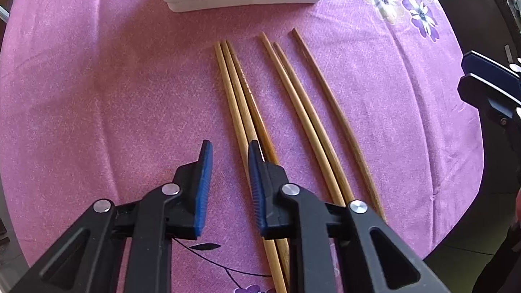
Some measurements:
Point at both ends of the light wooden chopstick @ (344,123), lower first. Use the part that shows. (381,222) and (292,29)
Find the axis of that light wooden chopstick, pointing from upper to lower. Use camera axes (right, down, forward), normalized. (0.44, 0.89, 0.08)
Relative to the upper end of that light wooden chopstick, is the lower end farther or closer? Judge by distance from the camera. farther
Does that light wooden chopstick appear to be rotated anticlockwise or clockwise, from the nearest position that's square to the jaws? anticlockwise
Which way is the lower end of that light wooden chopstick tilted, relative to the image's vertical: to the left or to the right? right
